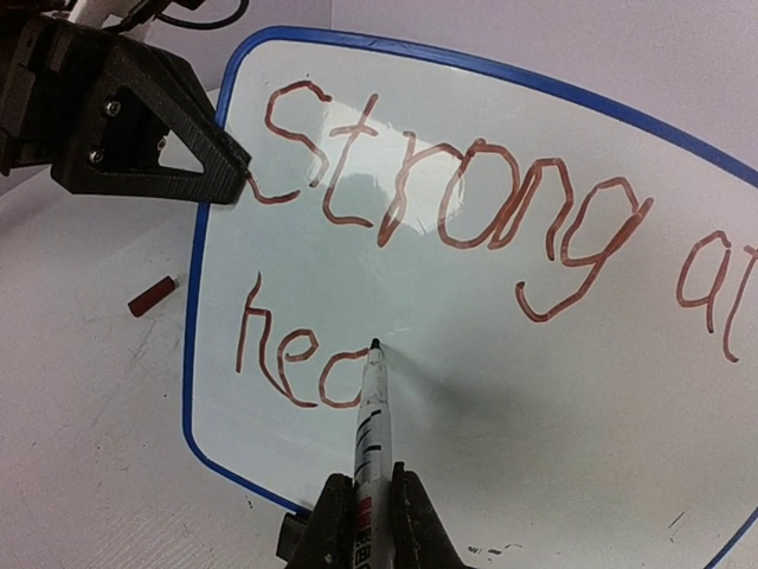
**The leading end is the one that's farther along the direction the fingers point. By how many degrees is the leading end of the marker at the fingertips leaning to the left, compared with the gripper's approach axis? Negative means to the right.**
-1

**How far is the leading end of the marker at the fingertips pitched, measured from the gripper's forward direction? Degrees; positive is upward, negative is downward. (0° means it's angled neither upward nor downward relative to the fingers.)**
-3

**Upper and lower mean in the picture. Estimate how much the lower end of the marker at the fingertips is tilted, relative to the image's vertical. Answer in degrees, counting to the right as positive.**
0

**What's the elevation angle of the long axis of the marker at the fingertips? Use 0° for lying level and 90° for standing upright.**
25°

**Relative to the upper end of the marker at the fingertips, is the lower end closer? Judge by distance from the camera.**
Yes

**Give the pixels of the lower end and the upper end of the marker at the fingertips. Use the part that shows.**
column 372, row 568 and column 373, row 339

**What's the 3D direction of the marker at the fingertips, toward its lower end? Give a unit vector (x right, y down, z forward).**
x=0.01, y=0.40, z=-0.92

